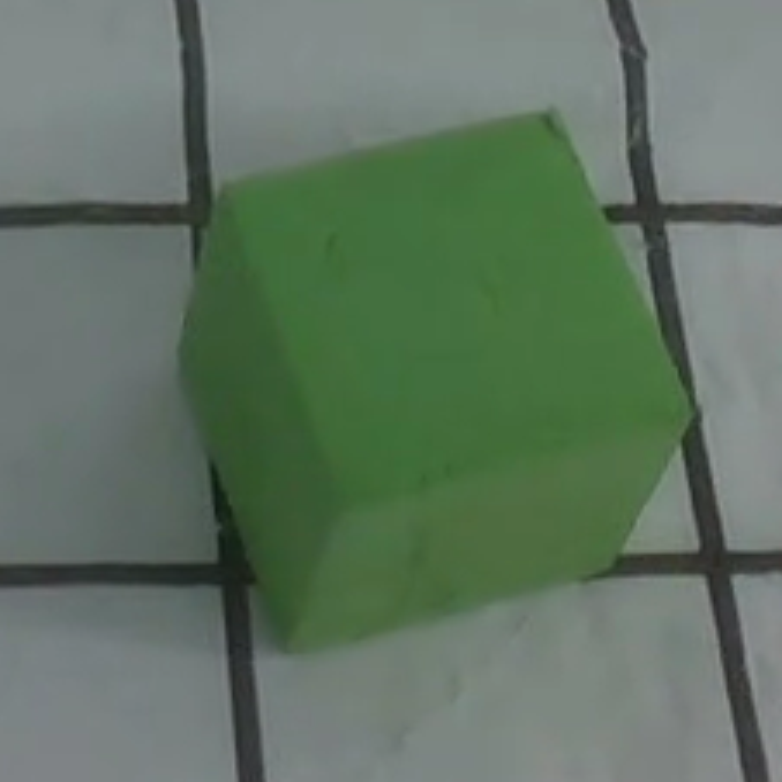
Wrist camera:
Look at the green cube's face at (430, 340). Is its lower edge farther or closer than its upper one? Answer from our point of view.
closer
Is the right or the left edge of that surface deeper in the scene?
the right edge
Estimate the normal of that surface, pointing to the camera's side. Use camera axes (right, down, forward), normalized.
(0.18, -0.43, -0.88)
